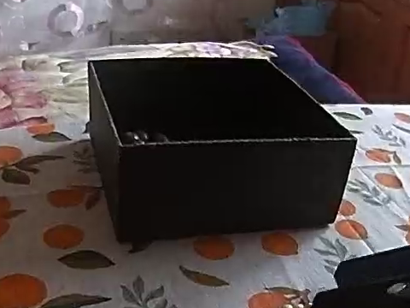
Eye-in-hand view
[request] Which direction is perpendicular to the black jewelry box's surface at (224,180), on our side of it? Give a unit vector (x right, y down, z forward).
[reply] [0.27, 0.49, -0.83]
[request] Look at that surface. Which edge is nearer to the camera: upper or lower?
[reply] upper
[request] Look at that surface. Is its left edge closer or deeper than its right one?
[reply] closer
